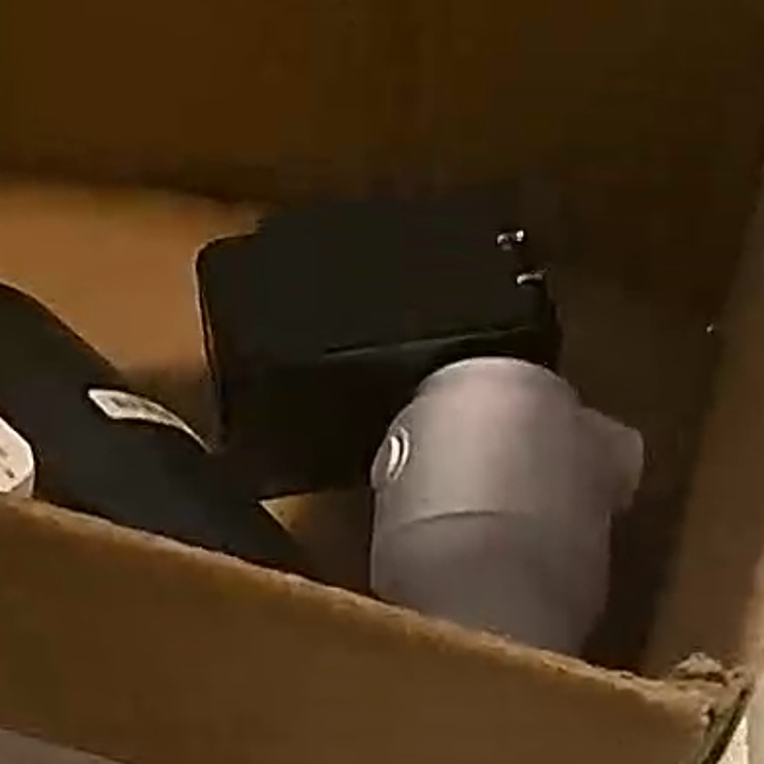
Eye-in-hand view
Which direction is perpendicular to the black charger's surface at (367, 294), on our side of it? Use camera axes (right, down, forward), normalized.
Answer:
[0.03, -0.65, -0.76]
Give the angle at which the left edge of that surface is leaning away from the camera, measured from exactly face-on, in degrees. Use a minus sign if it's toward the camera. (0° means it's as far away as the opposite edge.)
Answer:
-1
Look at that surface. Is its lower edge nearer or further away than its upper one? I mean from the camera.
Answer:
Nearer.
